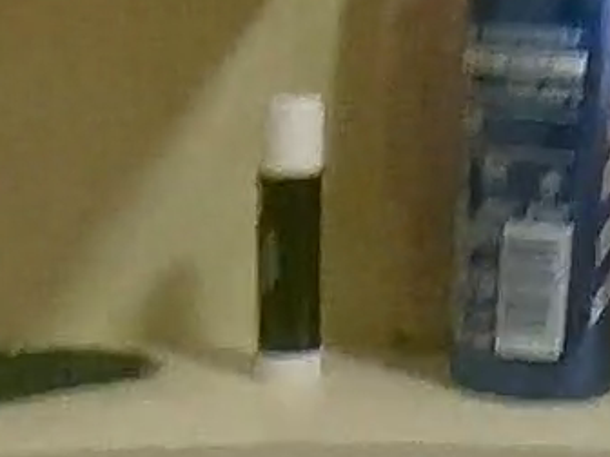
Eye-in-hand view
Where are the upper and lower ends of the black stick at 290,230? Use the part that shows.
297,93 and 284,368
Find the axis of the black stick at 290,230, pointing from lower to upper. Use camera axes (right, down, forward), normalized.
[0.04, -0.98, -0.18]
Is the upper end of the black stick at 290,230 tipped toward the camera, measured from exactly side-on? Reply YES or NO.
YES
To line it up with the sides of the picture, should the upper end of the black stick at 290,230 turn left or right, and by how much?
Turn it 3° left
